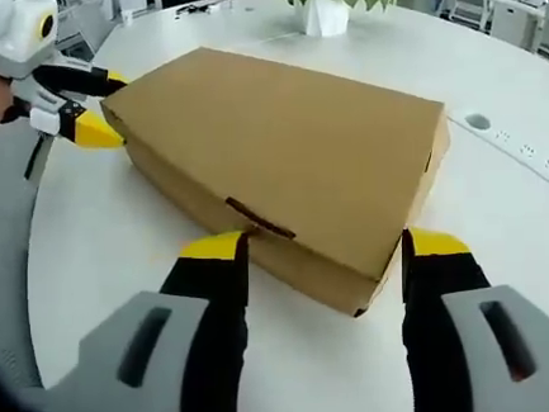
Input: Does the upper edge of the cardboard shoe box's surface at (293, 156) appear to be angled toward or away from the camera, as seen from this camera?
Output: away
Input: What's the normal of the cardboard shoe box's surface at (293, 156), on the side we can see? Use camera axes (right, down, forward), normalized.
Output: (-0.14, -0.60, -0.79)
